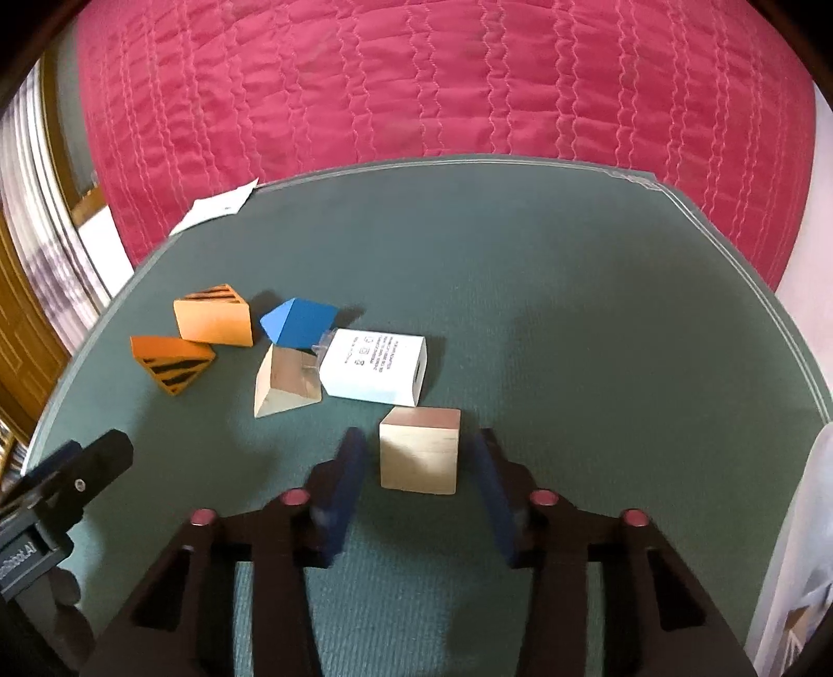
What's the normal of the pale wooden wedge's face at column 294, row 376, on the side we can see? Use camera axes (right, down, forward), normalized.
x=0.62, y=-0.59, z=-0.52
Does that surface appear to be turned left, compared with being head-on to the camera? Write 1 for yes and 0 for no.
0
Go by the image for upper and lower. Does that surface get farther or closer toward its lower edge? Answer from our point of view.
Closer.
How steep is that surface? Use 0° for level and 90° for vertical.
45°.
